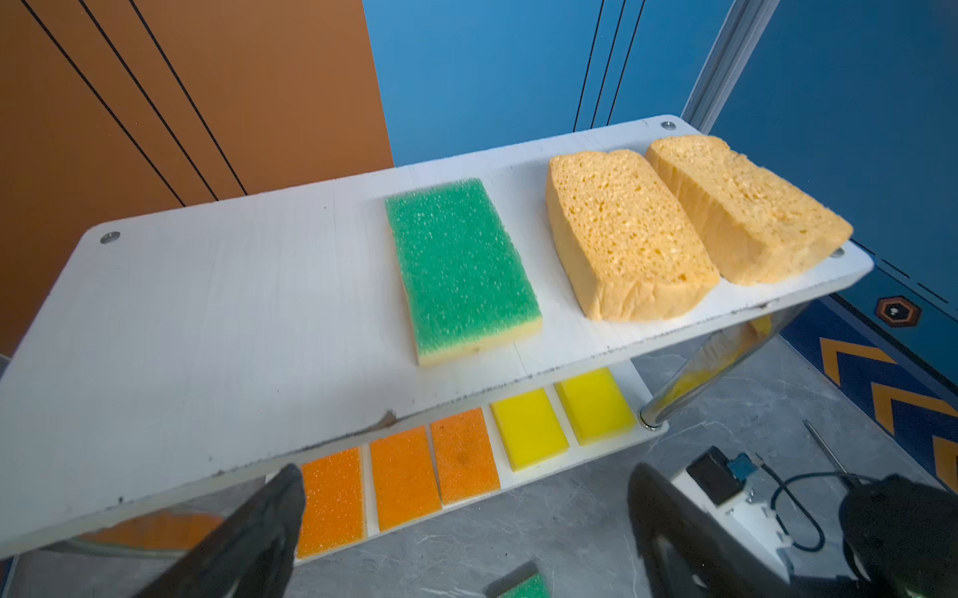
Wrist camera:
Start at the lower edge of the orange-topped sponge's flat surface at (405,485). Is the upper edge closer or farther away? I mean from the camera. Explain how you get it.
Normal (right, down, forward): x=0.01, y=-0.59, z=-0.81
Result: farther away
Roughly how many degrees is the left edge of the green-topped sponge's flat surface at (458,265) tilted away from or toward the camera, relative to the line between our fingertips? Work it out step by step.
Normal (right, down, forward): x=-0.02, y=-0.60, z=-0.80
Line between the fingertips: x=1.00, y=0.00, z=0.05
Result: 3 degrees away
